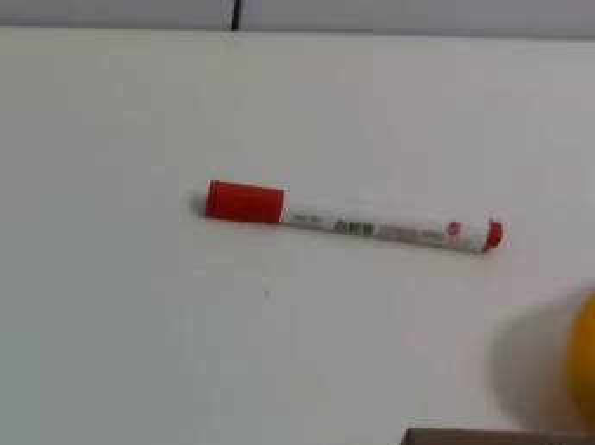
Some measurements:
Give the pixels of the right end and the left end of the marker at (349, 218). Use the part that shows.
(501, 240) and (207, 197)
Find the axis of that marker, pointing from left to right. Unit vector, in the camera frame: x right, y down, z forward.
x=0.98, y=0.17, z=0.08
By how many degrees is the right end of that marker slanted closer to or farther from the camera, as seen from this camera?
7° farther from the camera
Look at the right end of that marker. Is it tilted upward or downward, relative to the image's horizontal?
Downward
